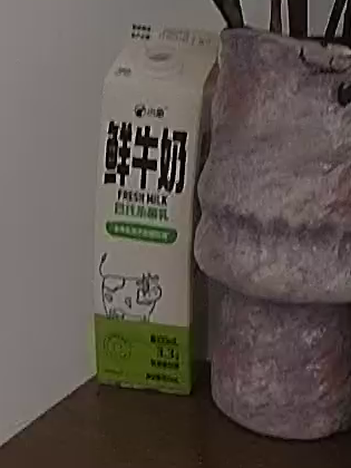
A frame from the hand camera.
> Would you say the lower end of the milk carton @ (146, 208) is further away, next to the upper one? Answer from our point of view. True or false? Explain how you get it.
Ends: lower (145, 392); upper (166, 25)
Axis, upper to lower (right, down, forward): [-0.06, 0.97, 0.23]
Result: True
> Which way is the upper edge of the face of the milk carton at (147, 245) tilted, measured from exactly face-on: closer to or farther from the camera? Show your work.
Normal (right, down, forward): [-0.24, 0.22, -0.95]
Result: Closer to the camera
